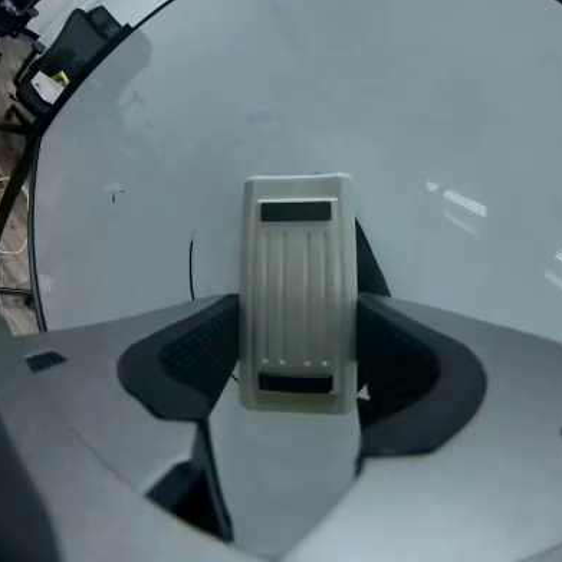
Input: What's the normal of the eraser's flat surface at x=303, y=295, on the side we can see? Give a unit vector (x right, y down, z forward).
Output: x=-0.20, y=0.13, z=-0.97
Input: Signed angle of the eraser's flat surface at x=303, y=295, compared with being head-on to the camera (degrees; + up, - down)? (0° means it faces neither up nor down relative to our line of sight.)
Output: -11
